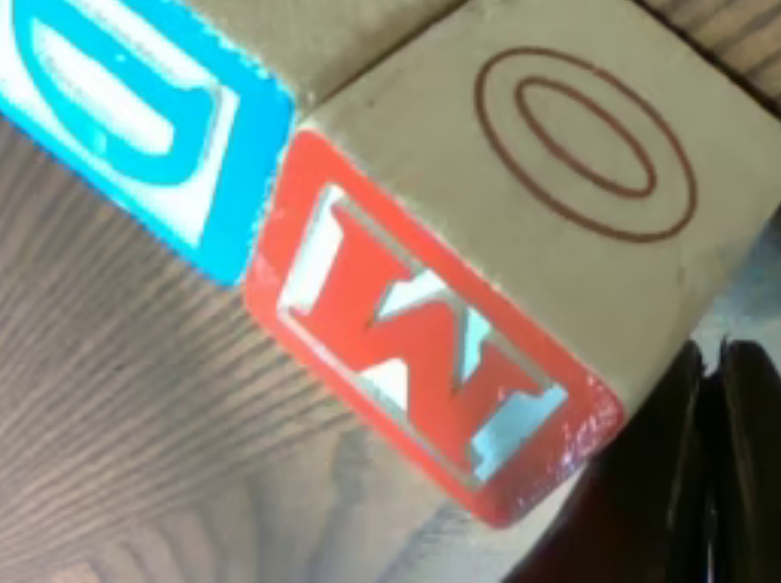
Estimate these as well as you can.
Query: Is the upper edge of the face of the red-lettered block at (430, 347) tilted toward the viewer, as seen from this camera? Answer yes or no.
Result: yes
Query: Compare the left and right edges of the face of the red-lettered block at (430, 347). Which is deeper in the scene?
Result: the left edge
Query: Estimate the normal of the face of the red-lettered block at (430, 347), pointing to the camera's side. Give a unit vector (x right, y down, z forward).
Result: [-0.61, 0.56, -0.56]
